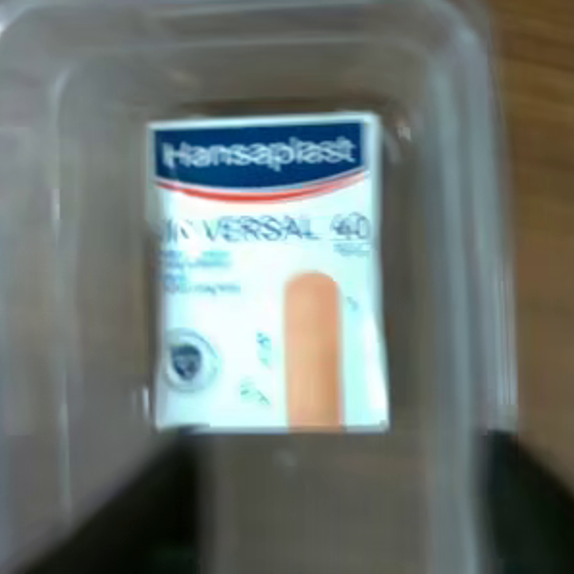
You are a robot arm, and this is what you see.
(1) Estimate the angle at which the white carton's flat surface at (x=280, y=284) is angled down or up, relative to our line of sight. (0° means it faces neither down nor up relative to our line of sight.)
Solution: down by 5°
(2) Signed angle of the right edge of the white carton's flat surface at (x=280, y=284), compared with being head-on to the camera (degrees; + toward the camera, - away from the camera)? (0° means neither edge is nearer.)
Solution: 6
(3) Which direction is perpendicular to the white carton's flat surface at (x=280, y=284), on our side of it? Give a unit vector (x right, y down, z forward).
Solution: (-0.09, 0.10, -0.99)
